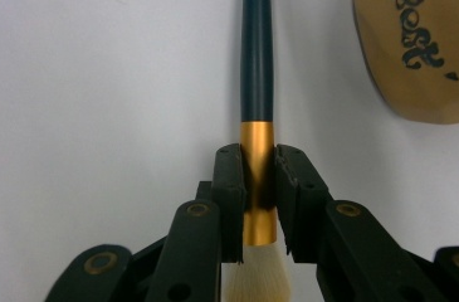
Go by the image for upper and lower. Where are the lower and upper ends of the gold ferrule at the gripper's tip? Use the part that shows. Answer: (261,244) and (257,121)
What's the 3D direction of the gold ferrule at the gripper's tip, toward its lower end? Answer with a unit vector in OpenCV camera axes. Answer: x=0.04, y=1.00, z=0.03
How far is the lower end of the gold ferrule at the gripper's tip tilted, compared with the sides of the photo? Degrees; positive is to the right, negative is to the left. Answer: 2
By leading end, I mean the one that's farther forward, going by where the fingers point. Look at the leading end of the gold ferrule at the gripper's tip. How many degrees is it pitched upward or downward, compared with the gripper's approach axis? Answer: up by 74 degrees
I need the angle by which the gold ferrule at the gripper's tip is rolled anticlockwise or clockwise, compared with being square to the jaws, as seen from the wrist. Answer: anticlockwise by 3 degrees
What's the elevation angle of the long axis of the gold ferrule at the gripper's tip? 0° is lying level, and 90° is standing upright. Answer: 2 degrees
